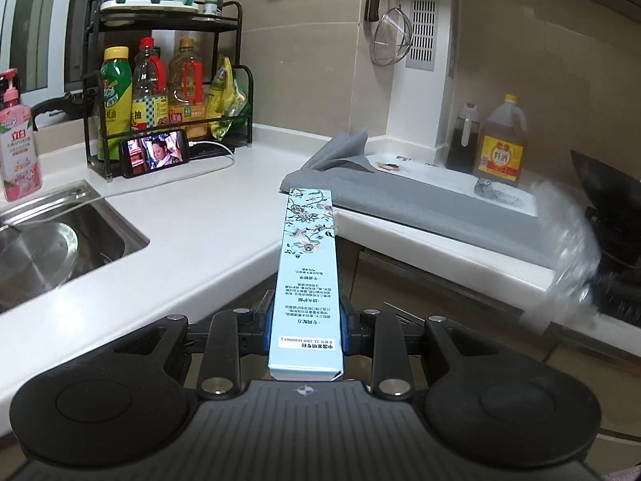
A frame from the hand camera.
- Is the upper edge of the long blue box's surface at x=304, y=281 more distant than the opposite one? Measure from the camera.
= yes
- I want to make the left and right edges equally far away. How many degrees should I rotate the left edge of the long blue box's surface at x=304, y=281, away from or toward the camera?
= 0 degrees
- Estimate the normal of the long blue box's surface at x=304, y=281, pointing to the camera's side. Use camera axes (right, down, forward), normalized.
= (0.04, -0.75, -0.66)
